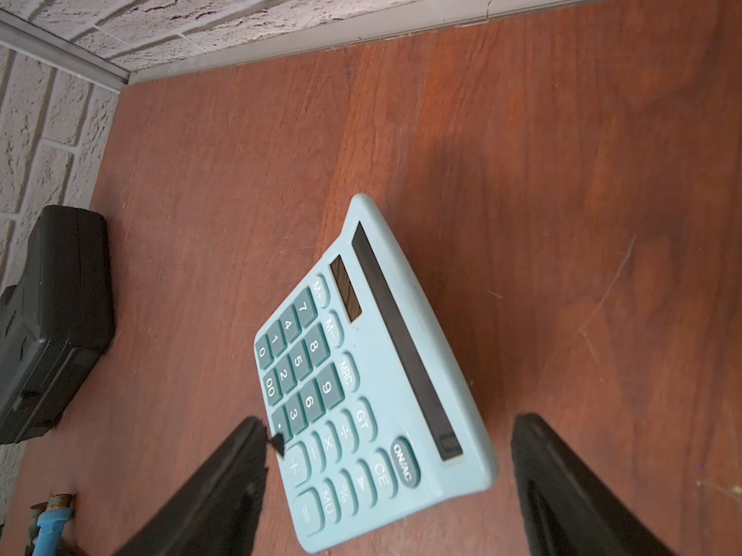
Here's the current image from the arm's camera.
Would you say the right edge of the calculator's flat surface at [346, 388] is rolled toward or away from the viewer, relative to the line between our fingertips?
toward
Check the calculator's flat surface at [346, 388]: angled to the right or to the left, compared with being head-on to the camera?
left
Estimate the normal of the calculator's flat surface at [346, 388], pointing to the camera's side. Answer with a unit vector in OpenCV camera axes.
(-0.67, -0.02, -0.74)
